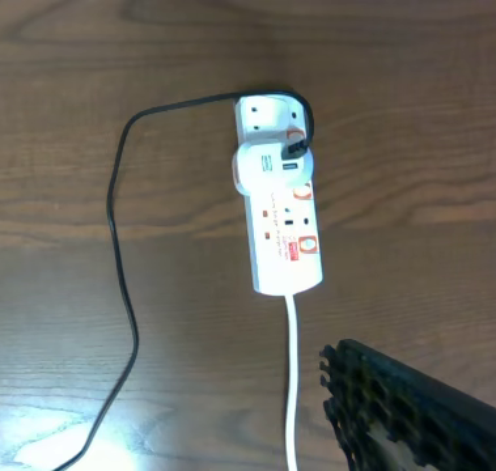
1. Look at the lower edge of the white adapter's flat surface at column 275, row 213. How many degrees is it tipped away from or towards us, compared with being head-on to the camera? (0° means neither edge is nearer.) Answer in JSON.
{"direction": "towards", "degrees": 5}
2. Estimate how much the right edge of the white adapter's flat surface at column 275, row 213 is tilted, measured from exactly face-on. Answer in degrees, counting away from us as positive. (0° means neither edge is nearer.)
16
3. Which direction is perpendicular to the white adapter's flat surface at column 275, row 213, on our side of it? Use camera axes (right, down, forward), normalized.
[0.22, -0.03, -0.98]
